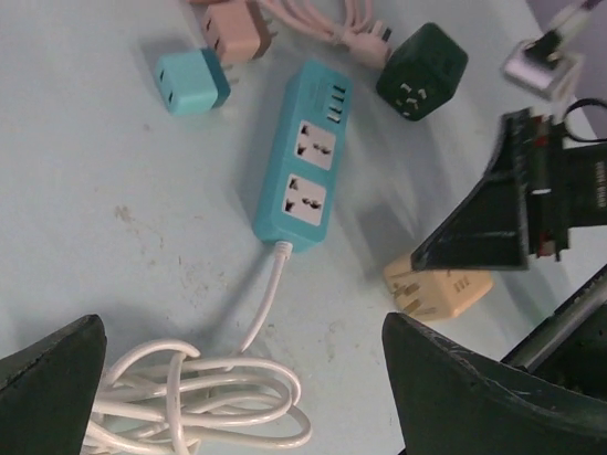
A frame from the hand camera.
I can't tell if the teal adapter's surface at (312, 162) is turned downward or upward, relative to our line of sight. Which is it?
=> Up.
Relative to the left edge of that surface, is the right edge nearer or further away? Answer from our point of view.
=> Further away.
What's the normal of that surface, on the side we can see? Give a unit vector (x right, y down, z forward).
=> (0.50, -0.28, -0.82)
